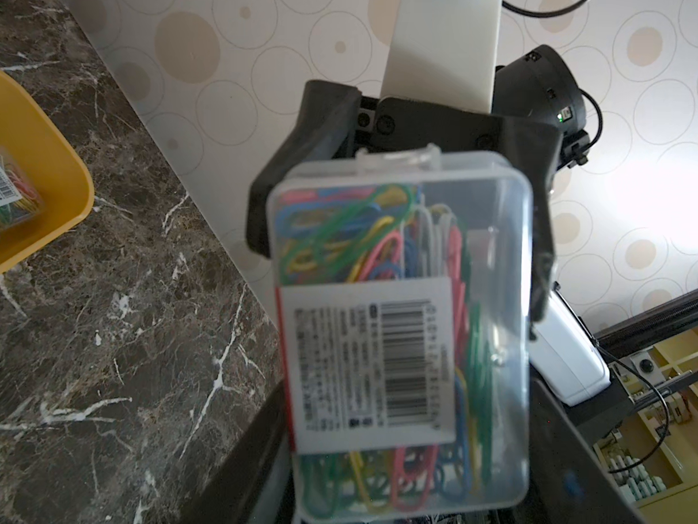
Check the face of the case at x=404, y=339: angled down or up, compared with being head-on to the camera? down
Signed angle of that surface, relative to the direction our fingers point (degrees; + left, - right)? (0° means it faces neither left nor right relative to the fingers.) -2
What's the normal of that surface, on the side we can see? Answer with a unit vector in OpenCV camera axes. (-0.11, 0.28, -0.95)
